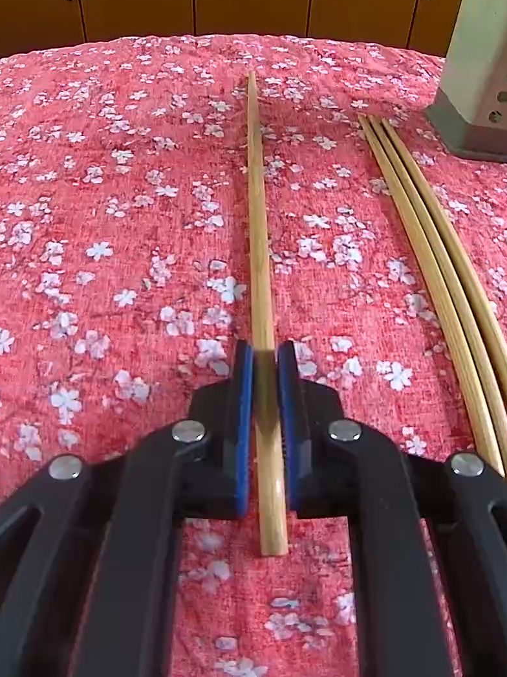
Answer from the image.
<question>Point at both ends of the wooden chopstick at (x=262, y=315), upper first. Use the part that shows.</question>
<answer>(x=251, y=71) and (x=274, y=556)</answer>
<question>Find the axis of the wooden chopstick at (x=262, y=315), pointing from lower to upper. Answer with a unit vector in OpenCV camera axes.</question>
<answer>[-0.03, -0.90, 0.44]</answer>
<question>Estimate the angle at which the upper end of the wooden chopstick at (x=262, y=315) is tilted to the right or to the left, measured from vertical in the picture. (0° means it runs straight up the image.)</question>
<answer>3° left</answer>
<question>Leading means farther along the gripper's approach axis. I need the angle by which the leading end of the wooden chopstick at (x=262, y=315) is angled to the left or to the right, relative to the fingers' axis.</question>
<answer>3° left</answer>
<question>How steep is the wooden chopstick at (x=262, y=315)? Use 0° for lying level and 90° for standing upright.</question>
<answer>0°</answer>
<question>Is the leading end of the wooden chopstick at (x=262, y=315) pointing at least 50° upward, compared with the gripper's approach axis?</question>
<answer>No</answer>
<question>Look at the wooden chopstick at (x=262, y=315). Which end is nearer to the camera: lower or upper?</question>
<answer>Lower</answer>
